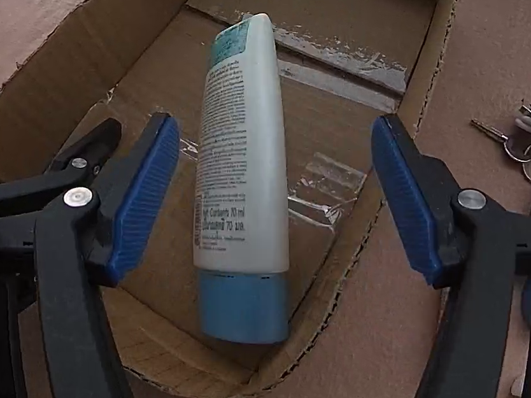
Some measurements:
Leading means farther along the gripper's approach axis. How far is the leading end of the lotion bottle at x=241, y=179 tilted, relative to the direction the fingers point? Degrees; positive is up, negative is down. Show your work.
Ends: upper x=243, y=13; lower x=242, y=343
Axis, lower to upper (right, down, forward): (-0.01, -0.99, 0.11)
Fingers: (0.02, -0.66, 0.75)
Result: 42
